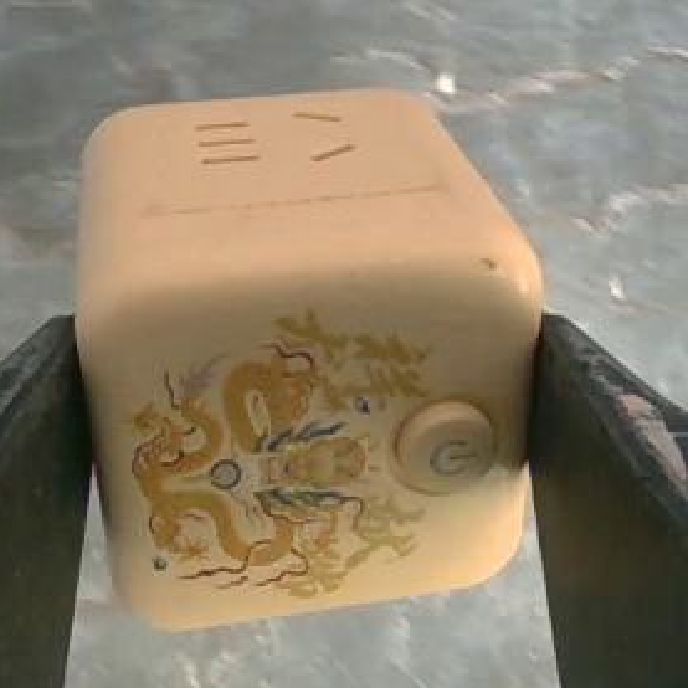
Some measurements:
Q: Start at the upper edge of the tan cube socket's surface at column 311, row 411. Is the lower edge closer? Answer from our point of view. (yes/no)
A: No.
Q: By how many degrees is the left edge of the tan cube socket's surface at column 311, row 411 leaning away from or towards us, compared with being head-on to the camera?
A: Towards by 7°.
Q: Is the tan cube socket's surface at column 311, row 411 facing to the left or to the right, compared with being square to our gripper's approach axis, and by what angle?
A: Right by 7°.
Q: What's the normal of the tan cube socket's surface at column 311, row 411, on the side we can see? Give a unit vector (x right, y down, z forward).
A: x=0.13, y=0.49, z=-0.86
